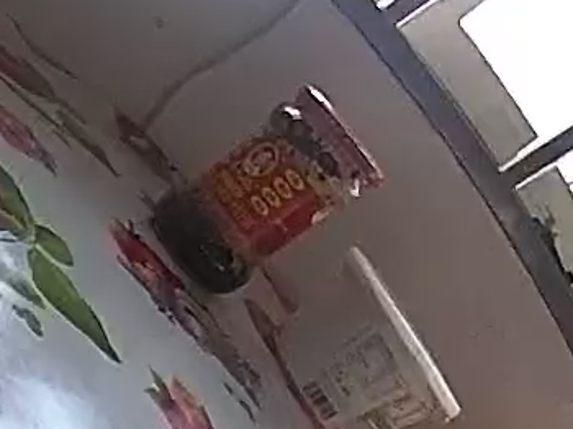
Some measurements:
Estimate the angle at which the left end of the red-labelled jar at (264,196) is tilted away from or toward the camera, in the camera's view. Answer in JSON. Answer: {"direction": "away", "degrees": 6}
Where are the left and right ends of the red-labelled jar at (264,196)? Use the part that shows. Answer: (177,271) and (348,123)
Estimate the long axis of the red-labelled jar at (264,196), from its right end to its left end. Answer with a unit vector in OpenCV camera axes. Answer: x=-0.76, y=0.64, z=0.11
